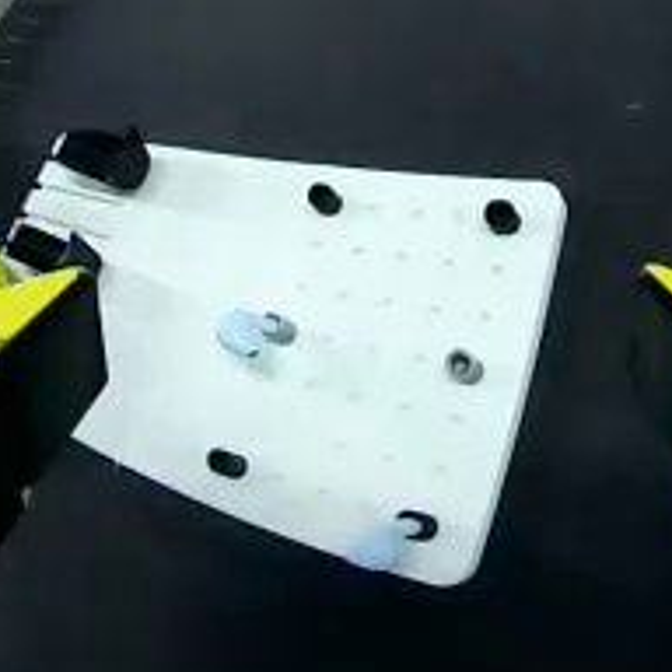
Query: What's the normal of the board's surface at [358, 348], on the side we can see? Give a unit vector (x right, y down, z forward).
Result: (-0.42, -0.30, -0.86)
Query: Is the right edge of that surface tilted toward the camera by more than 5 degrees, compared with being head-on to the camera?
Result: yep
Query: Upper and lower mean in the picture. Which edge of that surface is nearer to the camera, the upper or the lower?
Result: lower
